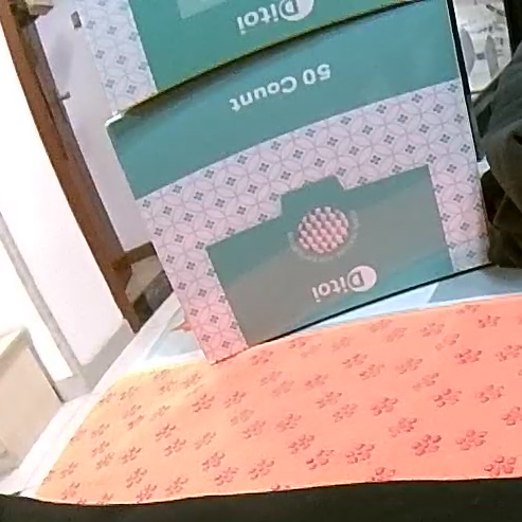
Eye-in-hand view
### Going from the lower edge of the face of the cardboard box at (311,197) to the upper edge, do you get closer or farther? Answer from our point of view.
Closer.

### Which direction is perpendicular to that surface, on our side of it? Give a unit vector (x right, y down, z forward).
[-0.06, 0.34, -0.94]

